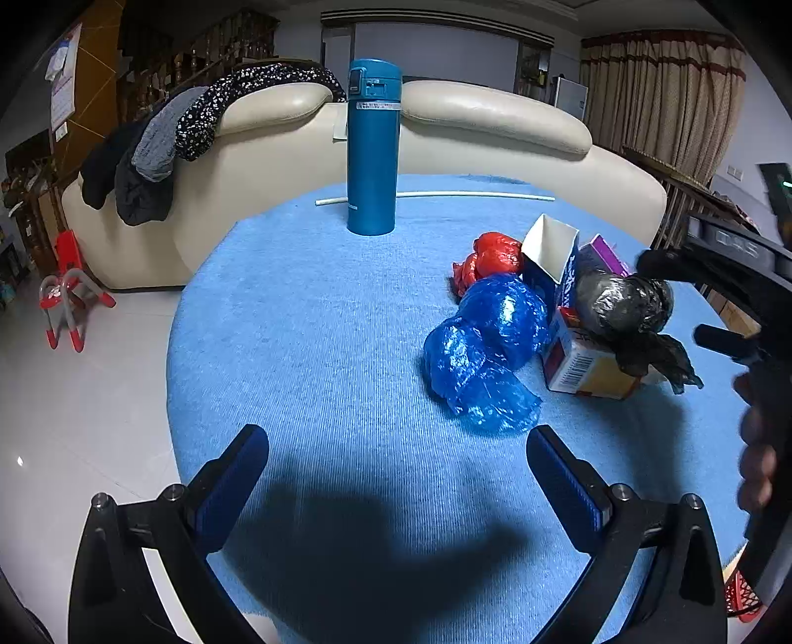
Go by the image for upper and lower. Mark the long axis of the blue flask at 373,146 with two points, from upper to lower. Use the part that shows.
376,58 and 372,236
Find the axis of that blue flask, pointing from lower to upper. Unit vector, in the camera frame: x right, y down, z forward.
x=0.05, y=-0.72, z=-0.69
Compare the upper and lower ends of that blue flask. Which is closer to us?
the upper end
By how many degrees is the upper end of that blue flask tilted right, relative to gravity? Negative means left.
-1
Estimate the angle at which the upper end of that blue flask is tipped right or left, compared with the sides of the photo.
right by 1 degree
